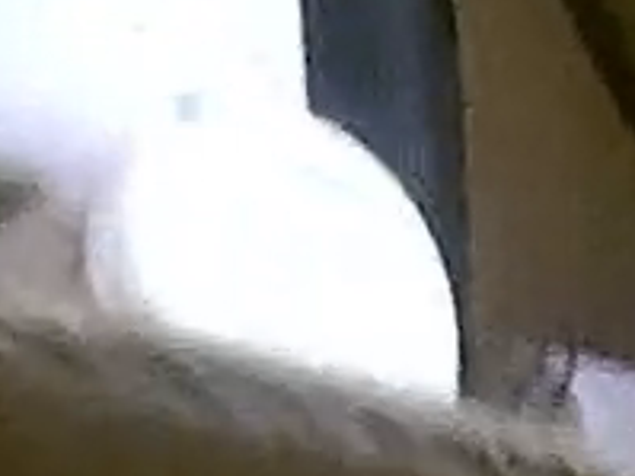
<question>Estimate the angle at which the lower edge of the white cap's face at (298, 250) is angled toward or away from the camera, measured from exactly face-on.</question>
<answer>19 degrees toward</answer>
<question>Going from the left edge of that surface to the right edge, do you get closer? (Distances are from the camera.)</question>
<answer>nope</answer>
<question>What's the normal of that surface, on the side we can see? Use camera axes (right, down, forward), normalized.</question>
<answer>x=0.54, y=-0.28, z=-0.79</answer>
